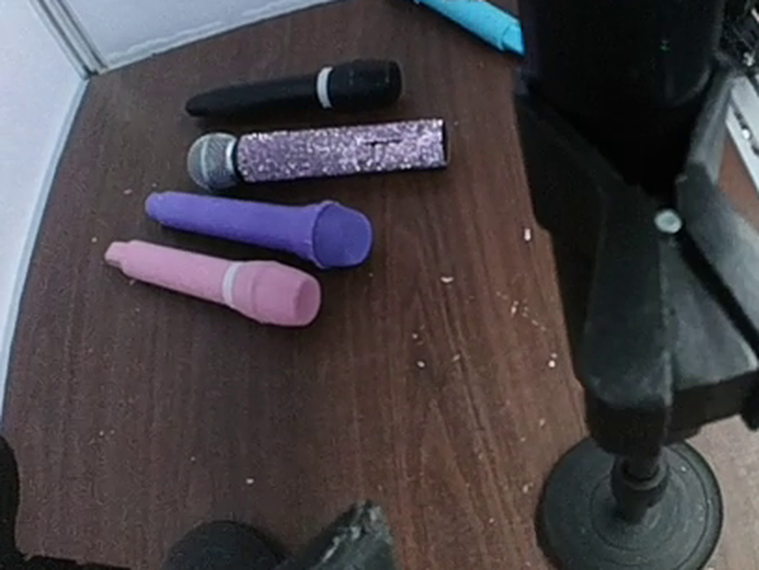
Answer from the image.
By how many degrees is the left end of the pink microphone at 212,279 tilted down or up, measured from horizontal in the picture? 14 degrees up.
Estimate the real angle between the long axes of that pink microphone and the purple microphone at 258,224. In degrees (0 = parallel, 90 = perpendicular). 1 degree.
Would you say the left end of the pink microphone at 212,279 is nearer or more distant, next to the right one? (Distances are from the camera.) More distant.
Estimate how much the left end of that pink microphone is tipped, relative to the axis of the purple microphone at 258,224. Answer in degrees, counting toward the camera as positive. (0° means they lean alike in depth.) 0
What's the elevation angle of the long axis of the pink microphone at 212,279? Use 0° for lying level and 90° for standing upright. 4 degrees.
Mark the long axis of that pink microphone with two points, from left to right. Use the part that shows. 105,252 and 319,304
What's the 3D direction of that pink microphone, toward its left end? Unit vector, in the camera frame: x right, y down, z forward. [-0.86, -0.15, 0.49]
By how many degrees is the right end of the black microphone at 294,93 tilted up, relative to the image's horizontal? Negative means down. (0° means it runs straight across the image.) 8
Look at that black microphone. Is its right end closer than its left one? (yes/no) Yes.
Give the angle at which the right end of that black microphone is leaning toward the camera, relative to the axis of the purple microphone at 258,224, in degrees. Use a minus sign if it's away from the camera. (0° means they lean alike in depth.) -8
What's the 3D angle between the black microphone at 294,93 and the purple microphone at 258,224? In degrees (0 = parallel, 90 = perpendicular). 11 degrees.
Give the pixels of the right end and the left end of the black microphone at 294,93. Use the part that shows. 401,81 and 186,109
